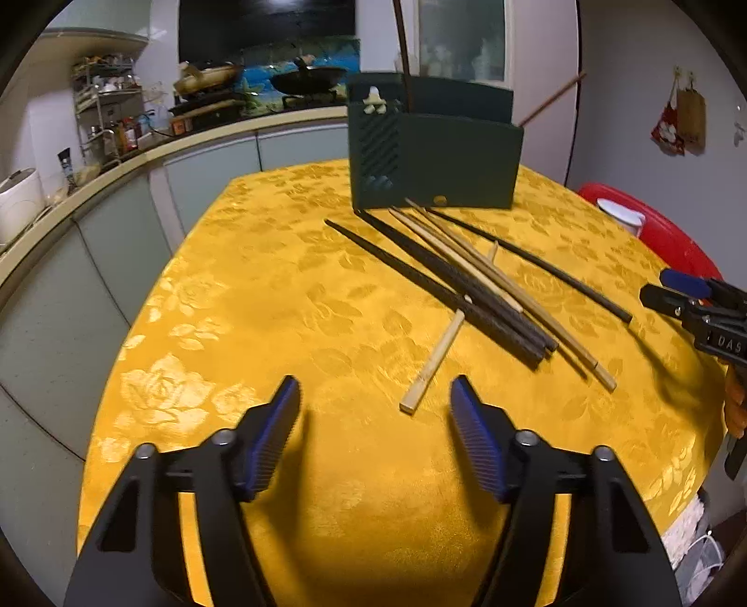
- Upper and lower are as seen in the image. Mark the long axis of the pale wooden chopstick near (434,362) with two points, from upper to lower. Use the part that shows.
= (463,311) and (403,411)
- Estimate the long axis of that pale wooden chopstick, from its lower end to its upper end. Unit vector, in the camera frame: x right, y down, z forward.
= (0.53, -0.54, 0.65)
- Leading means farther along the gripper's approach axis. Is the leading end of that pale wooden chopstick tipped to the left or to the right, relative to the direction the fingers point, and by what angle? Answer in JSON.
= {"direction": "right", "degrees": 35}
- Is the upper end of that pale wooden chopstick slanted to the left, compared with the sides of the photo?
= No
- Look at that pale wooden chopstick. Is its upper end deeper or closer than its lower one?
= Deeper
